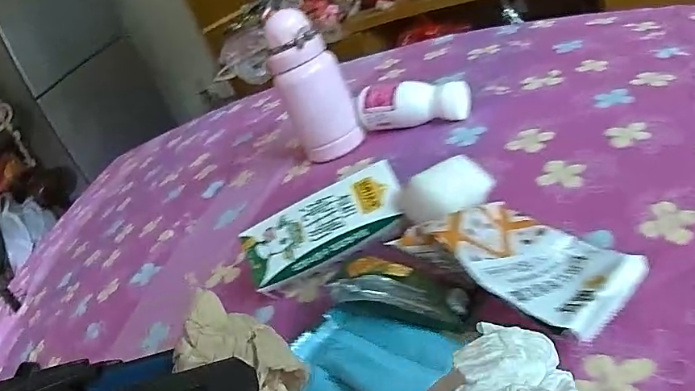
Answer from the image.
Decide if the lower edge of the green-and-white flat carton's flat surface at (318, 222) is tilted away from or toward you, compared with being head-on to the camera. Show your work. Normal (right, down, forward): x=-0.28, y=-0.43, z=-0.85
Result: toward
